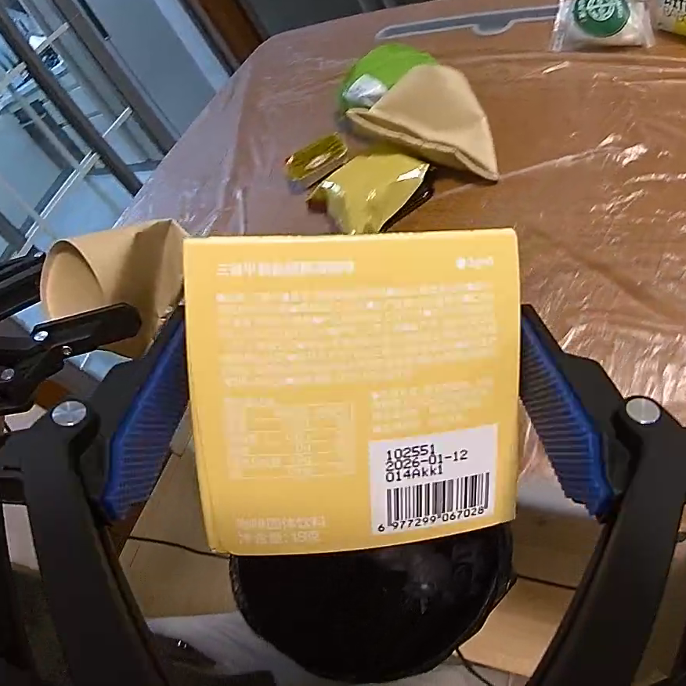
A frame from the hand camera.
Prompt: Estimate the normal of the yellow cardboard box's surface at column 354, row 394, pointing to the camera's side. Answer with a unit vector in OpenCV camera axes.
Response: (0.13, 0.16, -0.98)

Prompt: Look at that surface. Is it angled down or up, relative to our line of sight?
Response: Down.

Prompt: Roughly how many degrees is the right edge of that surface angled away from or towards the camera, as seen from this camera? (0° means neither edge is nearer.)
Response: 9° away.

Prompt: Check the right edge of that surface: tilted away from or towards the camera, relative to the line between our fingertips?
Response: Away.

